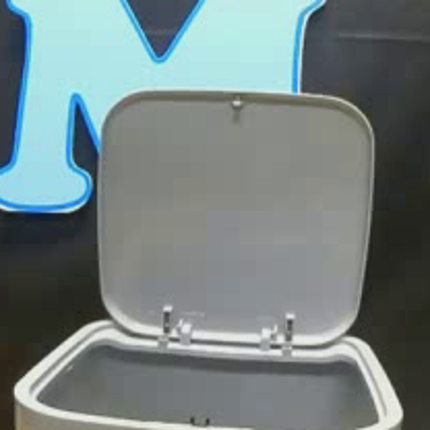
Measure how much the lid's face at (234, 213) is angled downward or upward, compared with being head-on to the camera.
Down by 14 degrees
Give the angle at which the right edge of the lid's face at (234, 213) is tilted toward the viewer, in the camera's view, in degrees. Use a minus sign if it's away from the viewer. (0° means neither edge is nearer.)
7
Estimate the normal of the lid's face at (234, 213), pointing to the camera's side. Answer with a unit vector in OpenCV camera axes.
(-0.14, 0.24, -0.96)
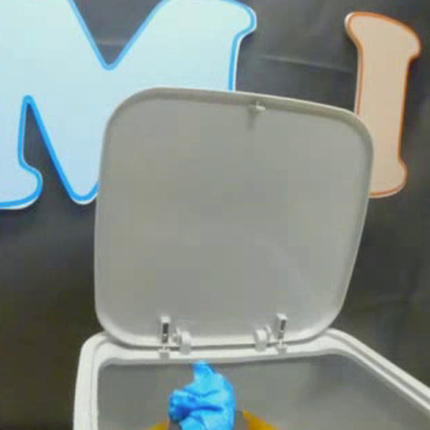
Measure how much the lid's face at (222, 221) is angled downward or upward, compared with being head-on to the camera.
Down by 12 degrees
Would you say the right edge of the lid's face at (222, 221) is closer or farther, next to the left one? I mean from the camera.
Farther
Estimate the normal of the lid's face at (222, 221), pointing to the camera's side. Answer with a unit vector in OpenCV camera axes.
(0.23, 0.19, -0.95)
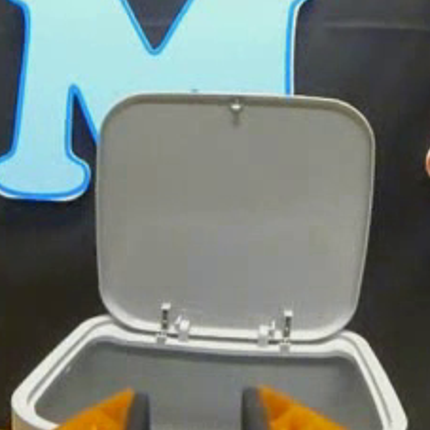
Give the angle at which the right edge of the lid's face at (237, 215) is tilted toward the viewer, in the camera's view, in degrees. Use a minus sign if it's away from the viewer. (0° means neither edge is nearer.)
5
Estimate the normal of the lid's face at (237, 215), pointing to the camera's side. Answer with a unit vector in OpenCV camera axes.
(-0.13, 0.32, -0.94)
